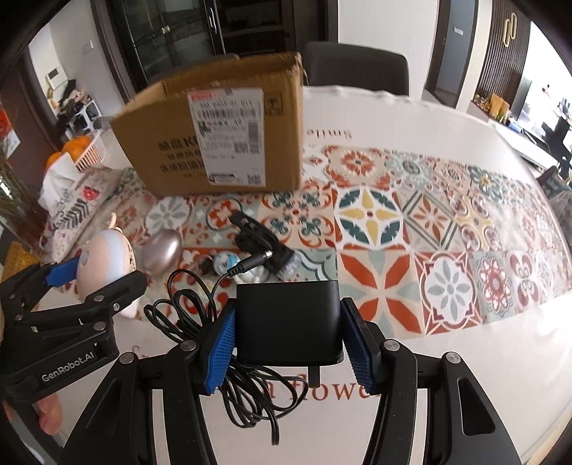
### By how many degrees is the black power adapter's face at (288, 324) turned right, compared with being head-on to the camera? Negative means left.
-4

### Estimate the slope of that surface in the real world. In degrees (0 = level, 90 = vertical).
7 degrees.

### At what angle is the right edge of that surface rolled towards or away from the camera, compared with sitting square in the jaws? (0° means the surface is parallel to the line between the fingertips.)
Towards by 4 degrees.

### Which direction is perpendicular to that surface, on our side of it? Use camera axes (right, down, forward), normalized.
x=-0.07, y=-0.43, z=-0.90

